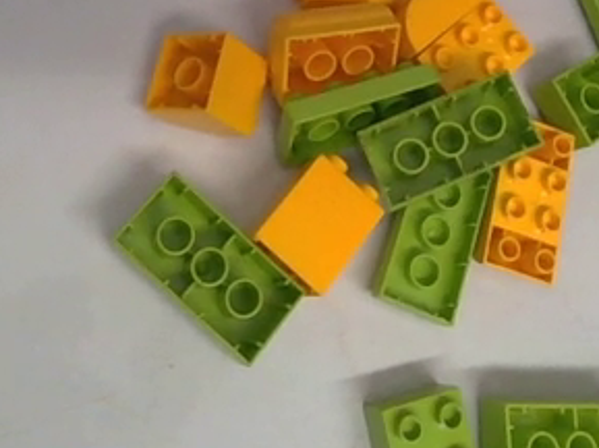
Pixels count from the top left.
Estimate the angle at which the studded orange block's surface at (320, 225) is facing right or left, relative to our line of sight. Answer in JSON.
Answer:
{"direction": "right", "degrees": 17}
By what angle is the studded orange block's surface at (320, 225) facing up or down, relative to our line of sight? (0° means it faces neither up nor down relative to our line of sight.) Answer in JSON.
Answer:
{"direction": "up", "degrees": 5}
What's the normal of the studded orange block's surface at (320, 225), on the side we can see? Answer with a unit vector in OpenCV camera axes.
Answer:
x=0.26, y=-0.09, z=-0.96
